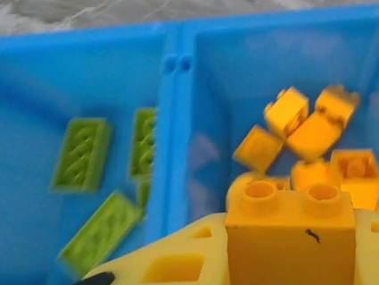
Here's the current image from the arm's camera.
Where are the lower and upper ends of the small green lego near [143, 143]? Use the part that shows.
[139, 180] and [146, 107]

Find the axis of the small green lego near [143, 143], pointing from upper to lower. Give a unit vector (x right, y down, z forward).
[-0.03, 0.96, -0.26]

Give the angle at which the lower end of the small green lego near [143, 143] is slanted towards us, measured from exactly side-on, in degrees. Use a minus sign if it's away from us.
15

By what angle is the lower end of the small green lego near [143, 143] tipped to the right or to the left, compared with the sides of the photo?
To the left by 5°

